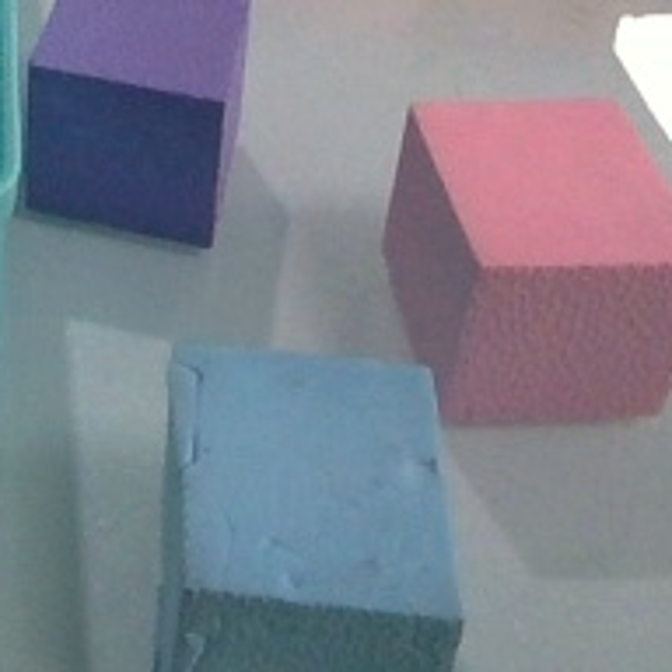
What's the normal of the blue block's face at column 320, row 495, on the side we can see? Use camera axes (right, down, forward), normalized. [0.14, -0.65, -0.74]
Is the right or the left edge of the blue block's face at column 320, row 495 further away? right
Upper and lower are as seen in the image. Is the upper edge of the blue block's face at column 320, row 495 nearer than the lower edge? no
